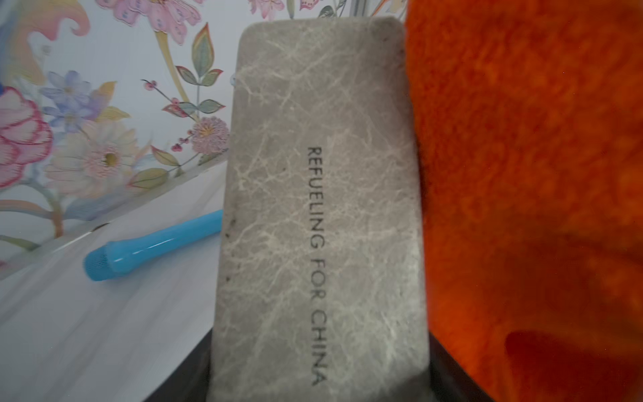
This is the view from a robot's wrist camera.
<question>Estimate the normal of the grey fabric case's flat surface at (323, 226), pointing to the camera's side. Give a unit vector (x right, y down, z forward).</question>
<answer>[-0.01, -0.17, -0.99]</answer>
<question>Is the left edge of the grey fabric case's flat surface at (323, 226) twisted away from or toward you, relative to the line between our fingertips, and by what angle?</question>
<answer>1 degree away.</answer>
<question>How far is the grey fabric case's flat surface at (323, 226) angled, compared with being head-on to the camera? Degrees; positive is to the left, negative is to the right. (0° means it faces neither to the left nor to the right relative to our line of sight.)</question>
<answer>0</answer>
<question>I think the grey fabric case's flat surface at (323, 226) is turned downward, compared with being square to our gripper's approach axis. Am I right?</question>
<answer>Nope.</answer>
